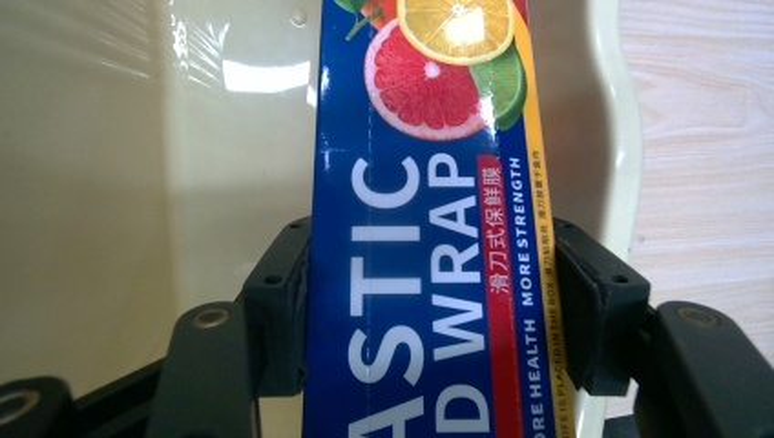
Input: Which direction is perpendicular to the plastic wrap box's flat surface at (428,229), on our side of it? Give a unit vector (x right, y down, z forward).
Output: (0.03, -0.18, -0.98)
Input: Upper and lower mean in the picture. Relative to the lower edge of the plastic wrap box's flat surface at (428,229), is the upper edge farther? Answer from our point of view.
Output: Yes
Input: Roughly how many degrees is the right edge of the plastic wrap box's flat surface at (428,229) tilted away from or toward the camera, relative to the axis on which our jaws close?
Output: Away by 2°
